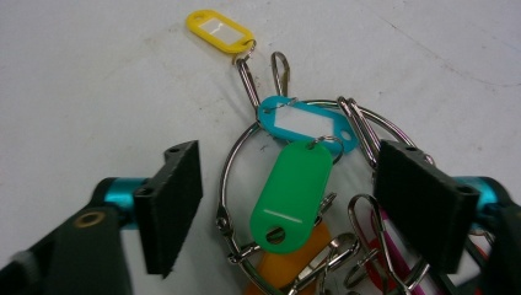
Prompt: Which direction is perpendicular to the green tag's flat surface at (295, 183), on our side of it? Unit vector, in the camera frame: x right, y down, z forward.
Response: (-0.11, -0.61, -0.78)

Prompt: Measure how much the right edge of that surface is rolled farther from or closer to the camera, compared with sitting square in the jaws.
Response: 7 degrees closer to the camera

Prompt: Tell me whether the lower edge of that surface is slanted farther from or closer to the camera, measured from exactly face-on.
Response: Closer to the camera

